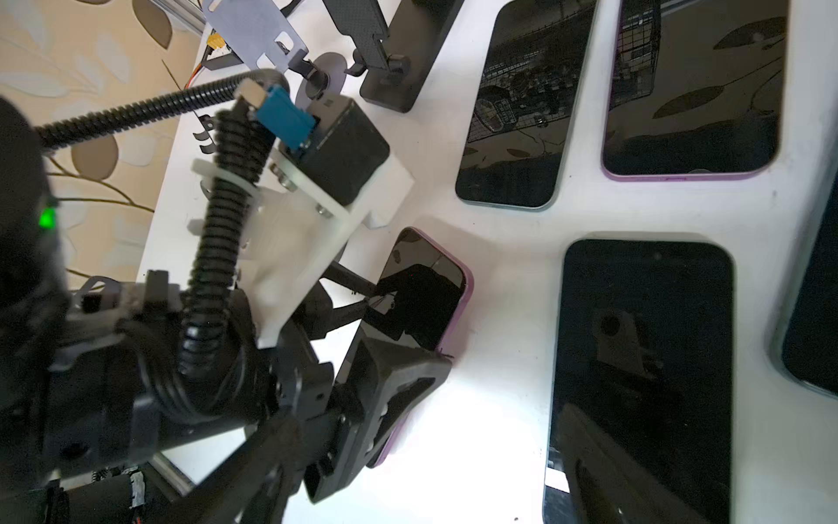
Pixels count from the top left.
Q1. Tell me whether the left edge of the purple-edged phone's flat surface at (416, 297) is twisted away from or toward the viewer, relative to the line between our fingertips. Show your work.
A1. Normal (right, down, forward): (-0.67, -0.18, -0.72)
Line between the fingertips: (1.00, 0.00, -0.03)
Result: away

